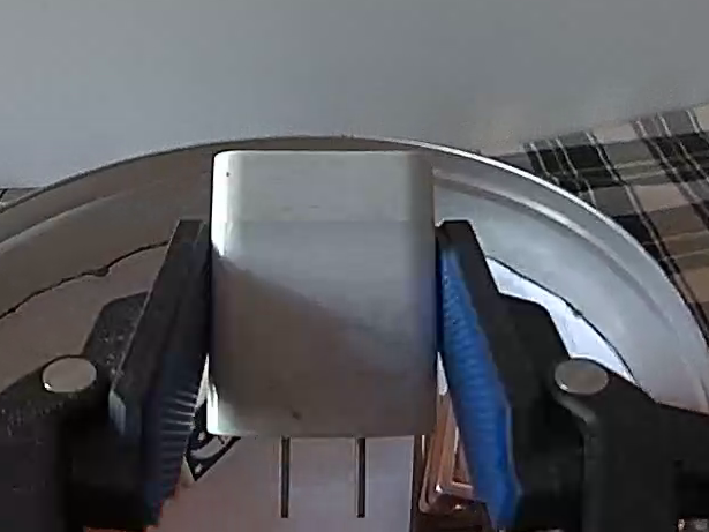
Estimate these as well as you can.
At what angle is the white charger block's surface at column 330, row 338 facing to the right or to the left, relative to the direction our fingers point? 1° left.
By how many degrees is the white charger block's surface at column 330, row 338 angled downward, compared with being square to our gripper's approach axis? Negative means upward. -24
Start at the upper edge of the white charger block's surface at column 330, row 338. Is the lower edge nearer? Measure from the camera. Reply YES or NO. NO
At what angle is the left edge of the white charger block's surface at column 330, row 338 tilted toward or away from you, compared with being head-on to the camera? 1° toward.
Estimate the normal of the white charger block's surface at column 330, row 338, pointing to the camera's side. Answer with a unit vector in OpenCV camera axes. x=0.04, y=0.14, z=-0.99
